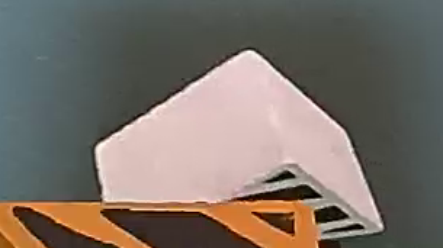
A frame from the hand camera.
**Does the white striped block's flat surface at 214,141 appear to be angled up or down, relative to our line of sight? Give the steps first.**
Normal (right, down, forward): x=-0.51, y=-0.44, z=-0.74
Result: Up

